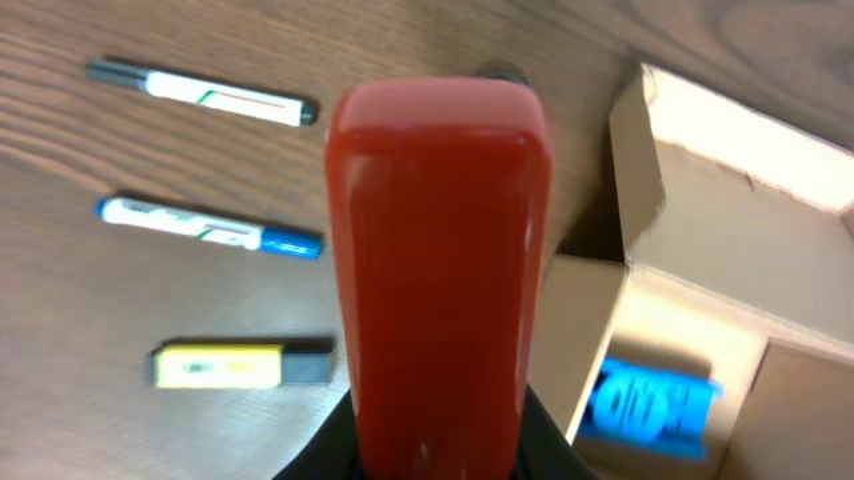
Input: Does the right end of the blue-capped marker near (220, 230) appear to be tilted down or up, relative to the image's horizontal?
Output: Down.
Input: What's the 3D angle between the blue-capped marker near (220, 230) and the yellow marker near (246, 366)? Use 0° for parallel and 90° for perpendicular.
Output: 11 degrees.
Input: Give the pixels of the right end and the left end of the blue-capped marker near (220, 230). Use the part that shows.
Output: (321, 250) and (97, 205)
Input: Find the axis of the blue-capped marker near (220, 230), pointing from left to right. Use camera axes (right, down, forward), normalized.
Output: (0.97, 0.20, 0.10)
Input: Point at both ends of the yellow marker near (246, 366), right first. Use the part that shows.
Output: (330, 366) and (151, 366)
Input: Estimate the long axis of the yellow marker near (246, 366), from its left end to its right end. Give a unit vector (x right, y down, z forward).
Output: (1.00, 0.01, 0.06)
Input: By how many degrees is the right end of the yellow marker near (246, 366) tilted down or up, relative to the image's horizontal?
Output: 0 degrees.
